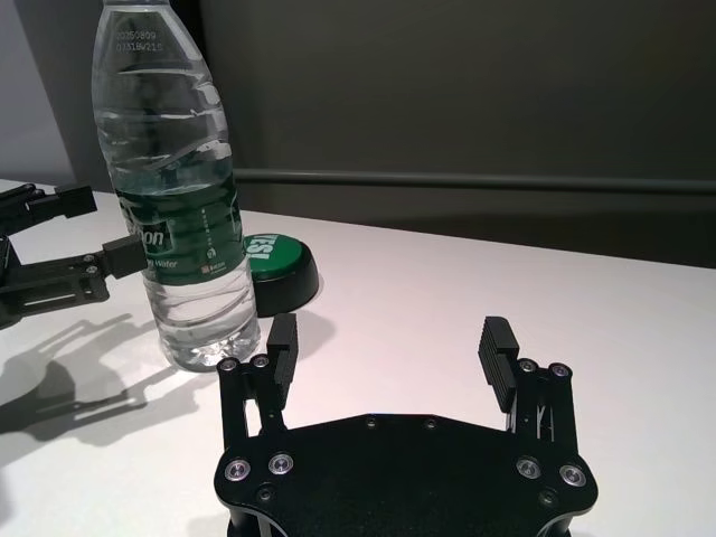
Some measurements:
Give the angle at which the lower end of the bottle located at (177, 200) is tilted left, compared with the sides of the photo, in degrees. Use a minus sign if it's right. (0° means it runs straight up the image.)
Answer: -14
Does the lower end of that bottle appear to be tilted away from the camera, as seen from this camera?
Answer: Yep
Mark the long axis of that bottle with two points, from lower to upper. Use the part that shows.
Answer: (218, 367) and (129, 0)
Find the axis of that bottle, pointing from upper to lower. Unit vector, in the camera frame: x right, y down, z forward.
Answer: (0.04, 0.88, 0.47)
